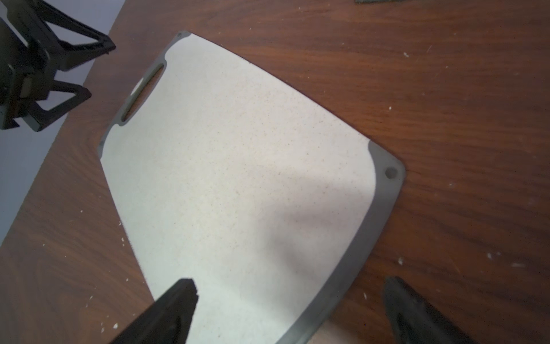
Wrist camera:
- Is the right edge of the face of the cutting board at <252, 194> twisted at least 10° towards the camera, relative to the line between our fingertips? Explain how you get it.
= Normal (right, down, forward): (-0.40, -0.31, -0.86)
Line between the fingertips: (1.00, 0.01, -0.04)
Result: yes
